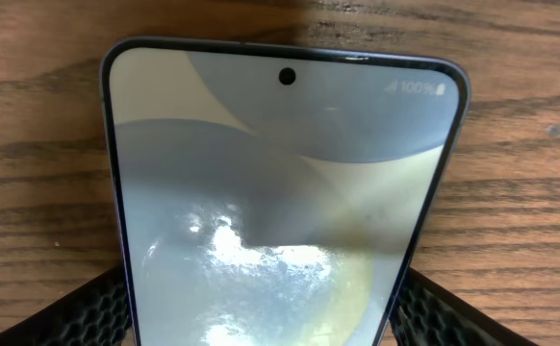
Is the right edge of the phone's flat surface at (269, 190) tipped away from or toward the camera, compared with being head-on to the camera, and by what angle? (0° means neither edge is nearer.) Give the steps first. Normal (right, down, forward): [0.09, 0.39, -0.92]
Result: away from the camera by 4°
